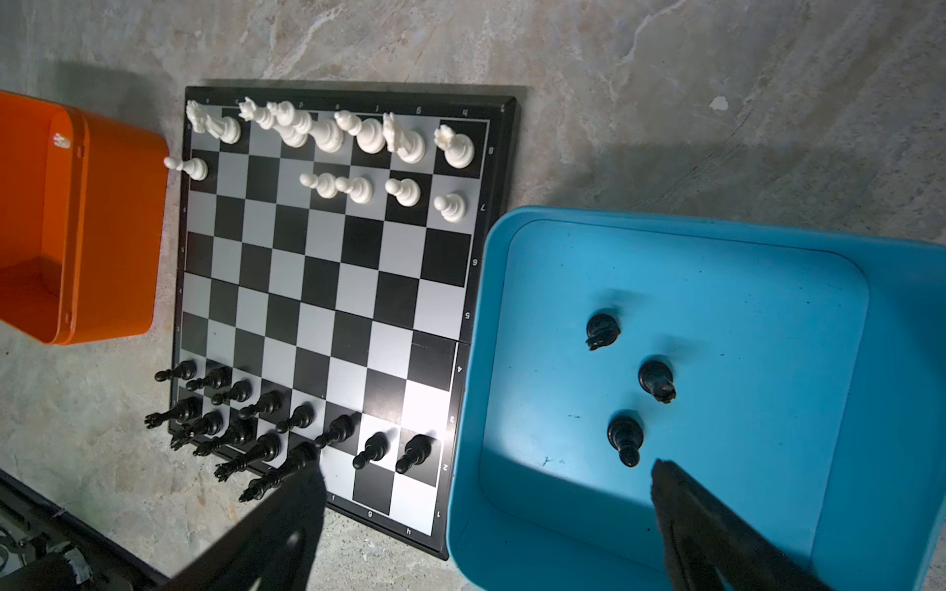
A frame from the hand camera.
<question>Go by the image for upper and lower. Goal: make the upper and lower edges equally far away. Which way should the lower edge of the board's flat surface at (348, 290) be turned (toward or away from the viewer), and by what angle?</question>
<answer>turn it toward the viewer by 4 degrees</answer>
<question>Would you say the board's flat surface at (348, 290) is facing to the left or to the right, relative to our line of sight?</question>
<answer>left</answer>
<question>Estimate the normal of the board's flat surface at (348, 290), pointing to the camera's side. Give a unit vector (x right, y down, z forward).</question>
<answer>[-0.33, 0.07, -0.94]</answer>
